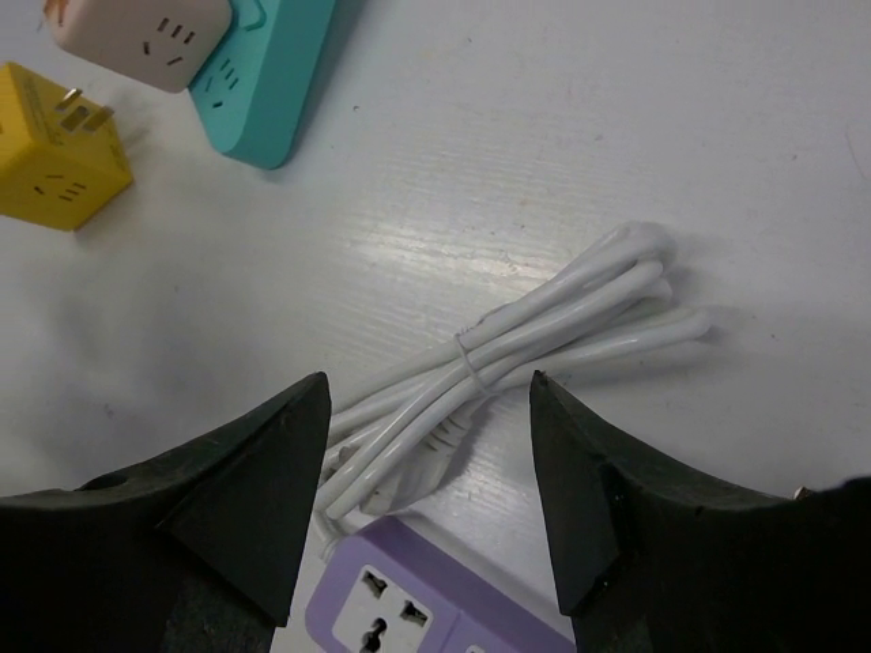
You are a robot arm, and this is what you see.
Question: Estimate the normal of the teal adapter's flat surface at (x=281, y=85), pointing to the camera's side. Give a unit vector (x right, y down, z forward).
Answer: x=0.73, y=0.42, z=-0.54

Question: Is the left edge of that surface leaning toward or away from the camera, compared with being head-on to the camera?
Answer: Toward the camera

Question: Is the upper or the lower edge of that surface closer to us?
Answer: The upper edge

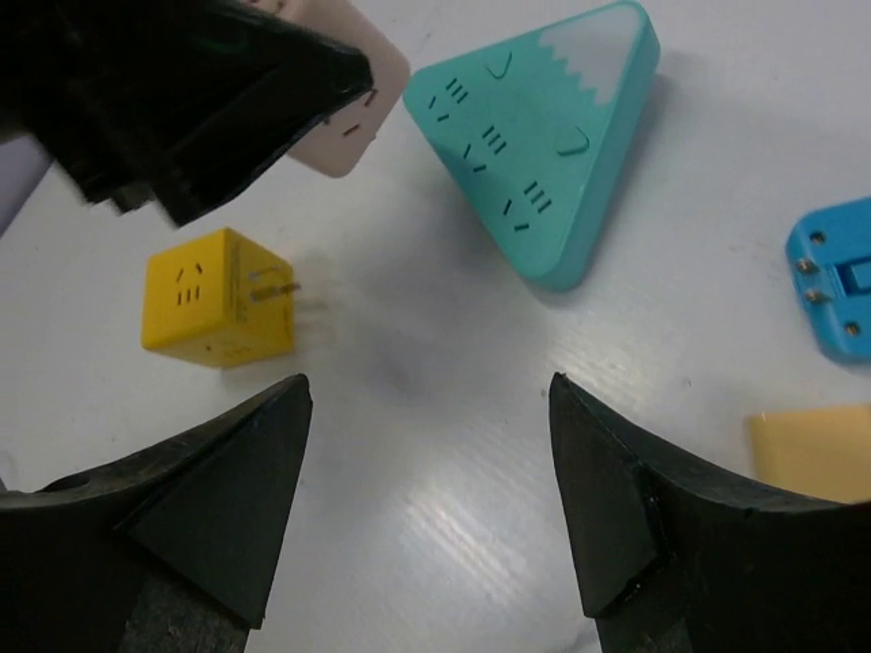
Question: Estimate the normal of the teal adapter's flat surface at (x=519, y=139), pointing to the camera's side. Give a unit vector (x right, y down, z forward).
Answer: x=-0.51, y=-0.16, z=-0.84

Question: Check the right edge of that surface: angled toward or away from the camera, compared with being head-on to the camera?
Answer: Toward the camera

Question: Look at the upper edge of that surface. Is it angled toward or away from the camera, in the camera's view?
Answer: Away from the camera

